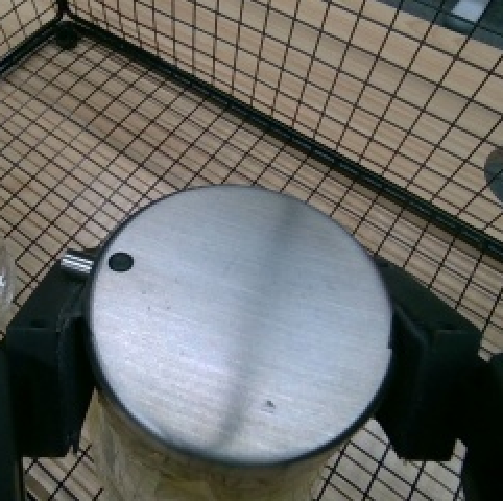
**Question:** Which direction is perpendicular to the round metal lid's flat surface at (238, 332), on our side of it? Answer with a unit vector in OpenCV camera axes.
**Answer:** x=0.17, y=-0.58, z=-0.80

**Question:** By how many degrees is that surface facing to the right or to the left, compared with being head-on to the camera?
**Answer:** 10° to the right

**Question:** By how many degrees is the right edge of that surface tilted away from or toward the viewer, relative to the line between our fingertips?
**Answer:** 2° away from the viewer

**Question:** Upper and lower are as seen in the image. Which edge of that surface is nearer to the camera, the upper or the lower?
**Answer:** The lower edge

